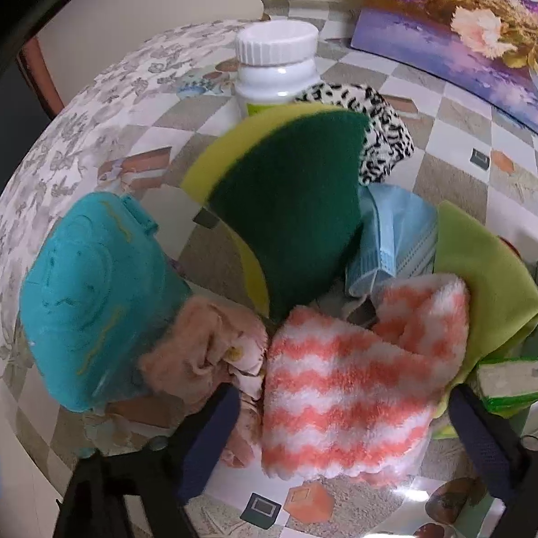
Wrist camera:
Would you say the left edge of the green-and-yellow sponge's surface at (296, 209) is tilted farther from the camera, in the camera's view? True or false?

false

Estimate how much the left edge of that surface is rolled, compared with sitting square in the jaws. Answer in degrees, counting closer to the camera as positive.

45

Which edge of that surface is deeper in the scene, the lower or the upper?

the lower edge

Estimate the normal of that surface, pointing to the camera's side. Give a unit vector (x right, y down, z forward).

x=0.57, y=0.51, z=-0.65

